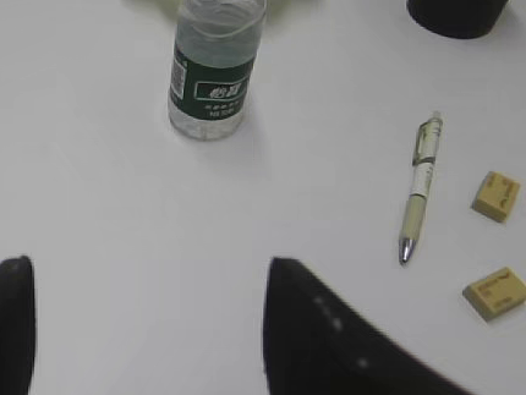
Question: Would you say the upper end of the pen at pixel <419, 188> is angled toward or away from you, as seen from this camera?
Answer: Away

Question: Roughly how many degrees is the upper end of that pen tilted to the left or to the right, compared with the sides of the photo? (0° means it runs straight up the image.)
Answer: 10 deg right

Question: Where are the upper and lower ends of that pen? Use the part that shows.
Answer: <433, 111> and <405, 265>

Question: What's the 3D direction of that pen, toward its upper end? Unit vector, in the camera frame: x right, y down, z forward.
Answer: (0.29, -0.74, 0.61)

